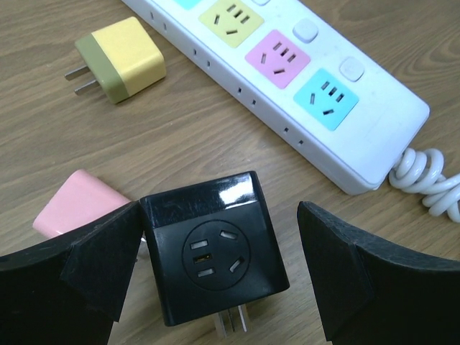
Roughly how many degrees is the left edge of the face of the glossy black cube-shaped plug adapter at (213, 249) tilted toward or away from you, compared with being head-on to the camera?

toward by 3 degrees

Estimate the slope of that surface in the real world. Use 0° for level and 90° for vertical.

2 degrees

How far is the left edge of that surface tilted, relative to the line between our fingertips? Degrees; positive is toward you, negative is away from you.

6

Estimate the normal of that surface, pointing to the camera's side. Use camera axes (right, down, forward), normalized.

[0.10, -0.21, -0.97]

